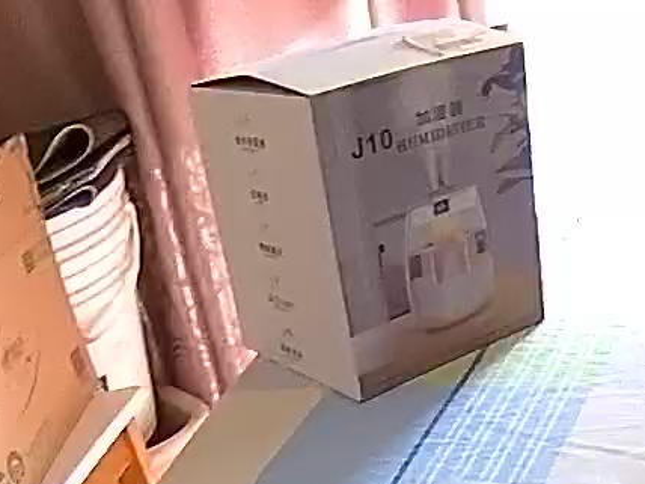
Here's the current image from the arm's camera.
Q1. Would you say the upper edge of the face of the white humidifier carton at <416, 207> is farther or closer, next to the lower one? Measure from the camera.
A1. Closer

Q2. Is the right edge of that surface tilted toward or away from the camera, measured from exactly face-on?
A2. Away

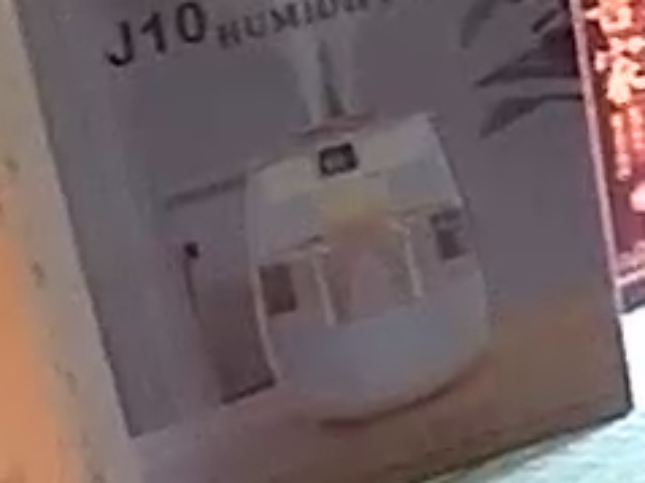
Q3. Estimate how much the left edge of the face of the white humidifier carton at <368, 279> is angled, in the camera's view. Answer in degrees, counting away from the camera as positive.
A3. -17

